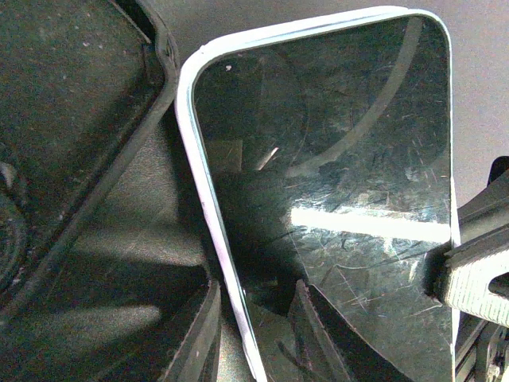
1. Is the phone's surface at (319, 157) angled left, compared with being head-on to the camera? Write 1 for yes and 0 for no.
0
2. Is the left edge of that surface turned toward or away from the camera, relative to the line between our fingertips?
toward
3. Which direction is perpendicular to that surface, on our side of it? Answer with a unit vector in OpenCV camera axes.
[0.29, 0.21, -0.93]
